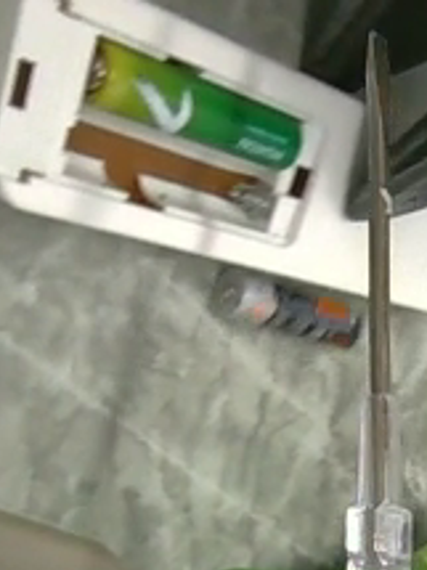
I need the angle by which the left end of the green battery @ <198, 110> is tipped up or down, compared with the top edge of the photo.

up by 20 degrees

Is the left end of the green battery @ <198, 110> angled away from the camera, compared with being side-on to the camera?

no

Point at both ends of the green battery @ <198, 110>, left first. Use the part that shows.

<90, 71> and <300, 148>

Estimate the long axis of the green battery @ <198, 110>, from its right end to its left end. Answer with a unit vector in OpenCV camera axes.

x=-0.78, y=-0.14, z=-0.62

